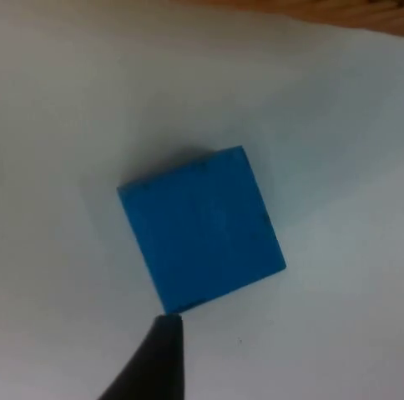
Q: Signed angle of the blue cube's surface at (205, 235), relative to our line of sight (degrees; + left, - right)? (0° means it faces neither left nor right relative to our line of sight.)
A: -10
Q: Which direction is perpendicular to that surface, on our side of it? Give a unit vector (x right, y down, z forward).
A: [0.17, 0.03, -0.99]
